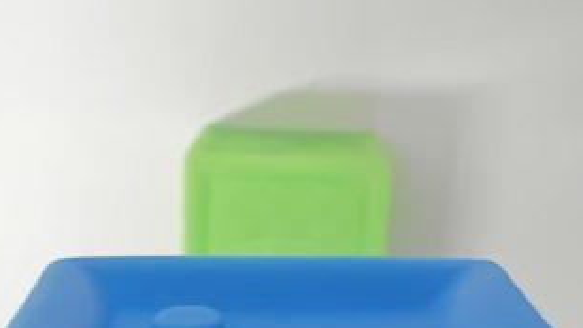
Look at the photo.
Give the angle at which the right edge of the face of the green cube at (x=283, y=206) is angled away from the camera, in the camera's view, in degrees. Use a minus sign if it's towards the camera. -1
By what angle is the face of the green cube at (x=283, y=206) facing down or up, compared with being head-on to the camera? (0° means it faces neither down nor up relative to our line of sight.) 8 degrees down
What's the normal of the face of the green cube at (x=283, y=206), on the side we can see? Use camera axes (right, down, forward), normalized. (-0.01, 0.10, -1.00)
